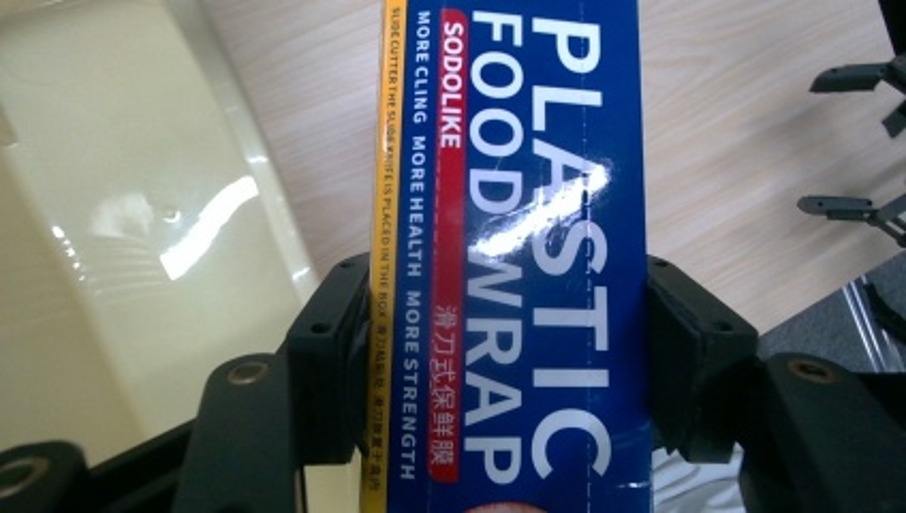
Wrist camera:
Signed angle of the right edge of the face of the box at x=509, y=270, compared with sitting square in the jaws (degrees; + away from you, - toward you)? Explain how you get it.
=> Normal (right, down, forward): x=0.09, y=-0.16, z=-0.98
Line between the fingertips: x=1.00, y=0.01, z=0.00
Result: 5
